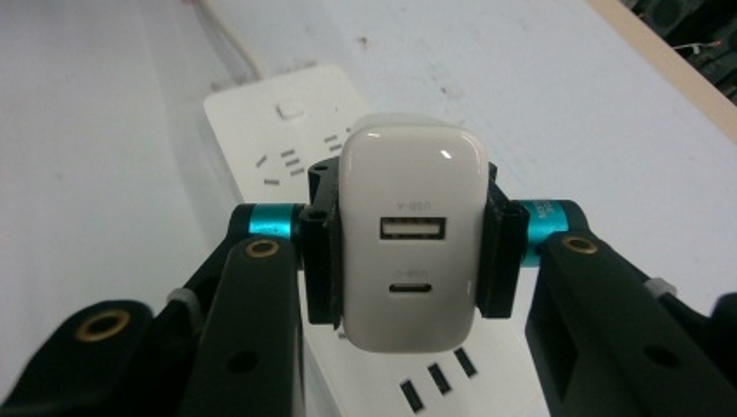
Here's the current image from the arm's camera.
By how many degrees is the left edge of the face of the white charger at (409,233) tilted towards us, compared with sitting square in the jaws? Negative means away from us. -1
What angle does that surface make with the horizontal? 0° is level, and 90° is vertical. 44 deg
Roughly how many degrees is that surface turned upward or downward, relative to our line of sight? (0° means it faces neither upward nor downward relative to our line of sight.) 19 deg down
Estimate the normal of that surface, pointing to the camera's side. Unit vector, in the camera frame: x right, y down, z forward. (-0.01, 0.27, -0.96)
